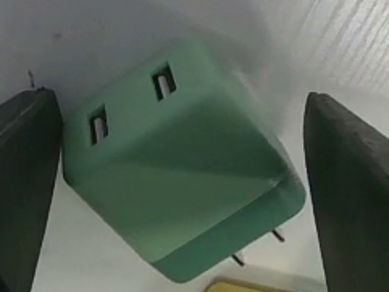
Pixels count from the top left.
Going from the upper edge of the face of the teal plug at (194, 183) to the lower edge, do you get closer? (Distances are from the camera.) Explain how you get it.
Normal (right, down, forward): [0.13, 0.61, -0.78]
Result: No
